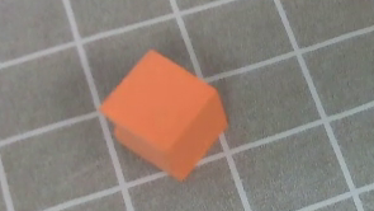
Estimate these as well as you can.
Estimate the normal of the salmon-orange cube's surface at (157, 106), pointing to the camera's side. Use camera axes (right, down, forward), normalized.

(-0.21, -0.47, -0.86)

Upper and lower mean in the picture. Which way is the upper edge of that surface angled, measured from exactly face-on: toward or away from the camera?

away from the camera

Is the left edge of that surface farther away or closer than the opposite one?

farther away

